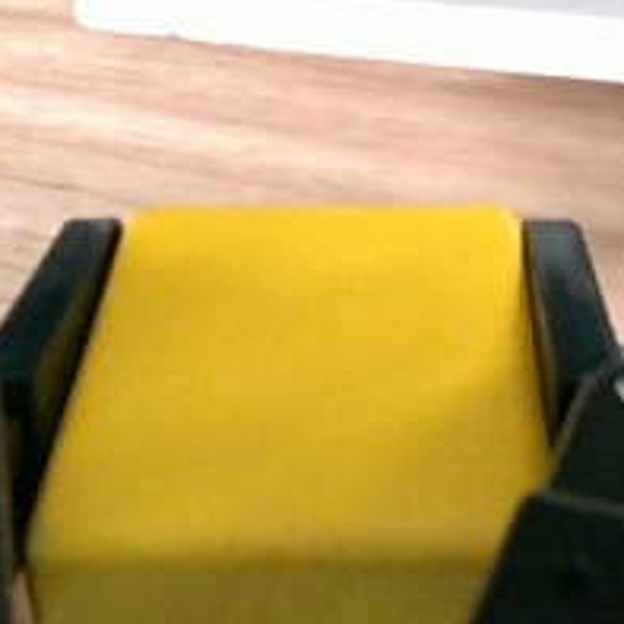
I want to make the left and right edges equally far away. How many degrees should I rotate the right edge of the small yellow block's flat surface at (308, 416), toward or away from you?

Turn it away from me by 2°

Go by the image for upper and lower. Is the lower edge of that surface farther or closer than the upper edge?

Closer

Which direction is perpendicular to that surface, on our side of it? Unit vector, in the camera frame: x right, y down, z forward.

x=-0.02, y=-0.75, z=-0.66

